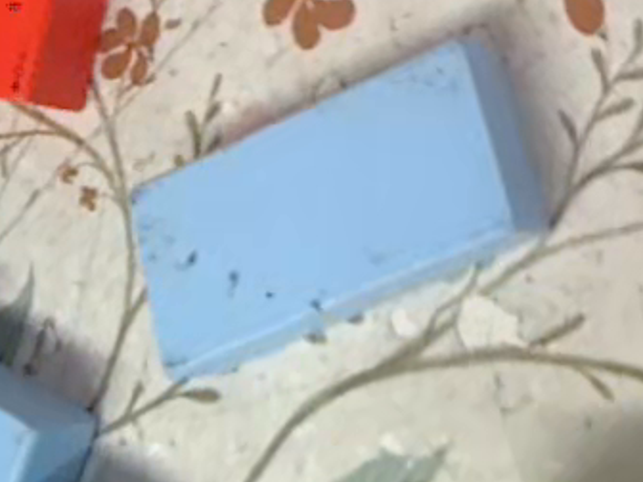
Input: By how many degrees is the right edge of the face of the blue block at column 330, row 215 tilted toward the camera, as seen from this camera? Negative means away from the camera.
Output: 30
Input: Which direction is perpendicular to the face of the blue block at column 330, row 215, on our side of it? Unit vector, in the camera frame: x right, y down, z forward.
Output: [-0.51, -0.01, -0.86]
